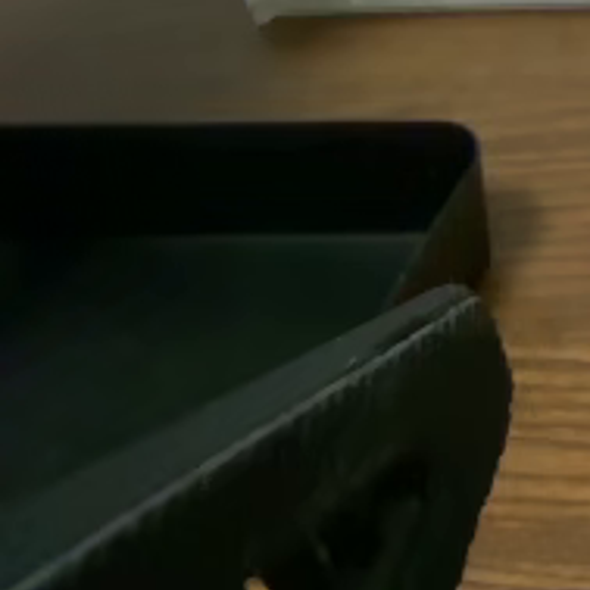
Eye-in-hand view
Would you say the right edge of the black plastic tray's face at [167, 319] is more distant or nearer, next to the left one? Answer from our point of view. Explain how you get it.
Normal (right, down, forward): (-0.34, -0.70, -0.63)
Result: nearer
